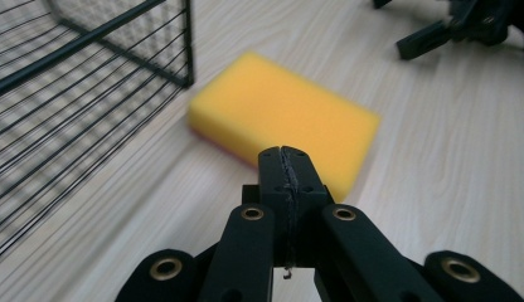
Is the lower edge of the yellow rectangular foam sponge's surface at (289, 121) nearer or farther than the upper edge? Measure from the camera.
Nearer

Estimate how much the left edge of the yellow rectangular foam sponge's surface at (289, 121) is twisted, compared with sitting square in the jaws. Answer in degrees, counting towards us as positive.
8

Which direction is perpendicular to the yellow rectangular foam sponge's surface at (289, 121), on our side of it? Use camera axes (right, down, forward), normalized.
x=0.15, y=-0.53, z=-0.83

